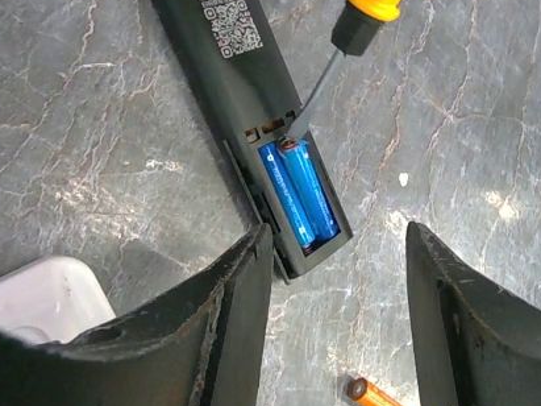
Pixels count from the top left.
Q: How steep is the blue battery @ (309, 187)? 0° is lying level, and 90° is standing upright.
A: 6°
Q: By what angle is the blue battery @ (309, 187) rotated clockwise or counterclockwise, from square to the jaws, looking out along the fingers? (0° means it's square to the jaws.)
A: 23° counterclockwise
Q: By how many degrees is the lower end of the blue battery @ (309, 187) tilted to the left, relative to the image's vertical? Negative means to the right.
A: -23
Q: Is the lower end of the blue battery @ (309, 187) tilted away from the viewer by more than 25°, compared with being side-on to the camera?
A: no
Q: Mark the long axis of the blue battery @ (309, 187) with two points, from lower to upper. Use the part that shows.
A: (330, 238) and (288, 137)
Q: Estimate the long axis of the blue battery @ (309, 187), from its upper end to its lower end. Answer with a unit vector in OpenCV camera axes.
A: [0.39, 0.88, 0.29]
